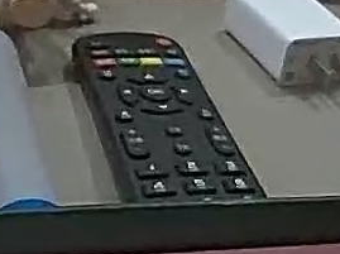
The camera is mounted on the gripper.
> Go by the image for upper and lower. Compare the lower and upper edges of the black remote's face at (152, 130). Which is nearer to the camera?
Lower
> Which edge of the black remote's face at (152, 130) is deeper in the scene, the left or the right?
Right
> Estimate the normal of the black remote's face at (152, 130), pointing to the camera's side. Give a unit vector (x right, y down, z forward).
[0.11, -0.83, -0.54]
